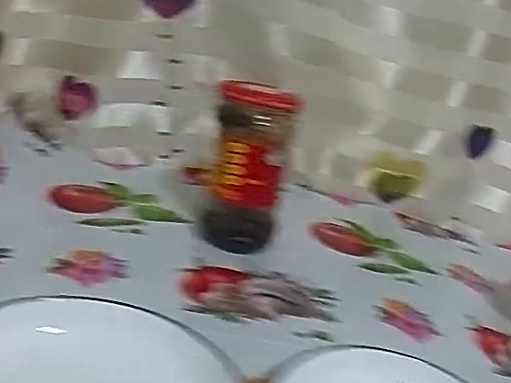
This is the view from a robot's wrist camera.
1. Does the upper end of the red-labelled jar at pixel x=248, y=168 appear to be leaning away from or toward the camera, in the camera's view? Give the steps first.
Ends: upper x=263, y=84; lower x=230, y=253
Axis, lower to upper (right, down, forward): [0.21, -0.92, -0.32]
Result: toward
